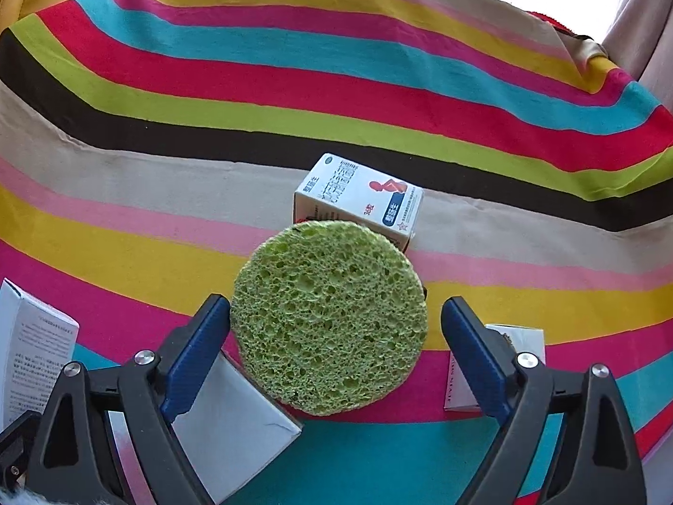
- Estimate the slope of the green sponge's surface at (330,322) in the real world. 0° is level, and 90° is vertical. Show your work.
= Normal (right, down, forward): x=0.04, y=-0.25, z=-0.97
Up: x=0.11, y=-0.52, z=-0.85
Result: 17°
